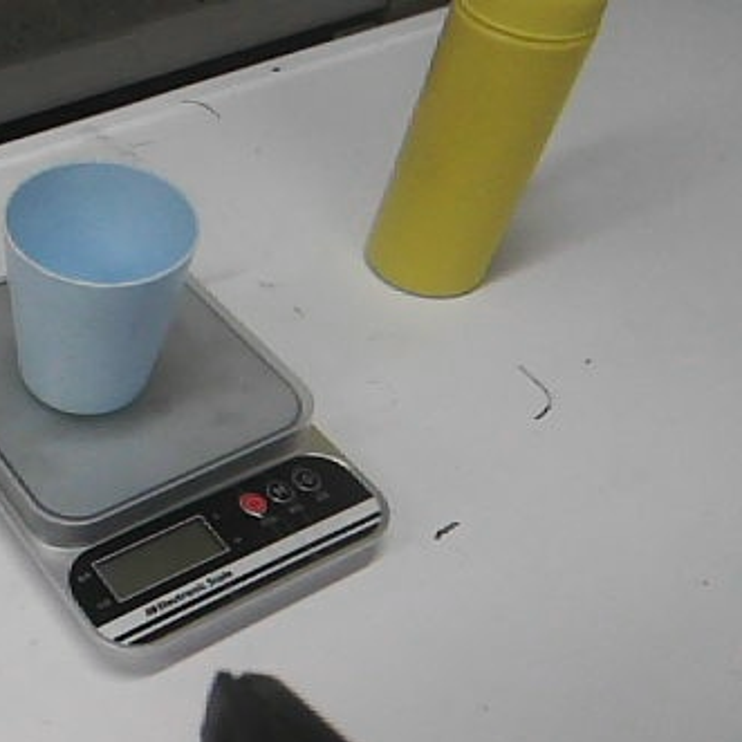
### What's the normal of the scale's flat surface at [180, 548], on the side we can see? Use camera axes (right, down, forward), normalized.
[0.33, -0.64, -0.70]

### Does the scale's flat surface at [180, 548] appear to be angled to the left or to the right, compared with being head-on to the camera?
Right

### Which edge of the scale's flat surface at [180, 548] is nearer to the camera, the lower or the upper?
Lower

